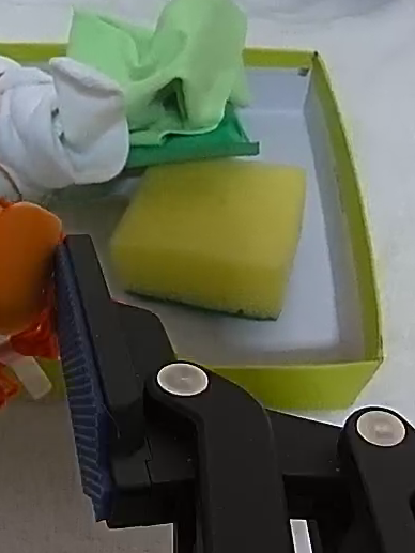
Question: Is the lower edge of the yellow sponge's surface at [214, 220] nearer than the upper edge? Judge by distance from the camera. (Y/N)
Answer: Y

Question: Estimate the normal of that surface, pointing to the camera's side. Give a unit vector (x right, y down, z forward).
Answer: (0.06, -0.53, -0.85)

